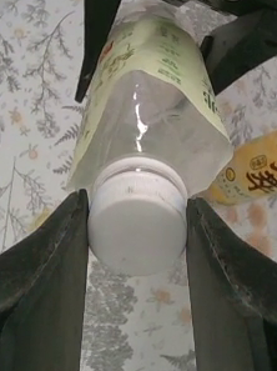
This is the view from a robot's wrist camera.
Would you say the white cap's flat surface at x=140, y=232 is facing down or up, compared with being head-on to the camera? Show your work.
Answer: Normal (right, down, forward): [0.01, 0.57, -0.82]
Result: Down.
